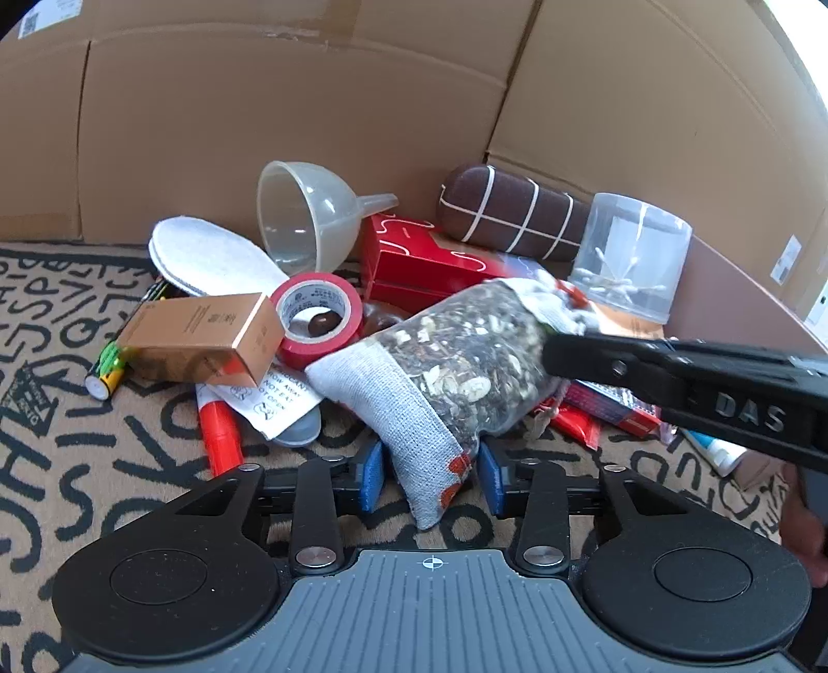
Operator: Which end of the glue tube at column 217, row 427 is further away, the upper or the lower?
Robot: The upper end
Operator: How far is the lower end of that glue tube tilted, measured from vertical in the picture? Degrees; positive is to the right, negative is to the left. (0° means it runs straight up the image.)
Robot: 17
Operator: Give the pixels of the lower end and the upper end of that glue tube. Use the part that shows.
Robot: column 232, row 472 and column 205, row 382
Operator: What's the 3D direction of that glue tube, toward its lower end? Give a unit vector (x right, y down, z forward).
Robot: [0.53, 0.62, -0.58]
